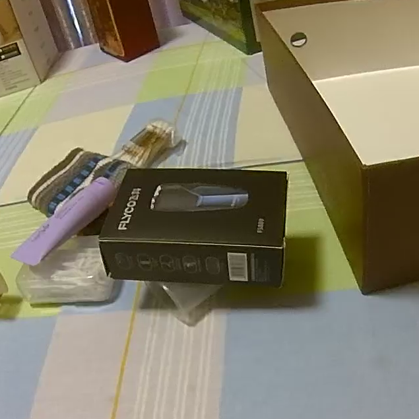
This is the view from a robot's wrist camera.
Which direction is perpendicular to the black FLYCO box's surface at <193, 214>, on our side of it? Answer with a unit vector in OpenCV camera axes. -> (-0.09, -0.72, -0.68)
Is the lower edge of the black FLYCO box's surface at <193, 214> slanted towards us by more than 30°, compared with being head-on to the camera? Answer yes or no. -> yes
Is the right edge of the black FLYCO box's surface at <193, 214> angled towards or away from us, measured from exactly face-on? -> towards us
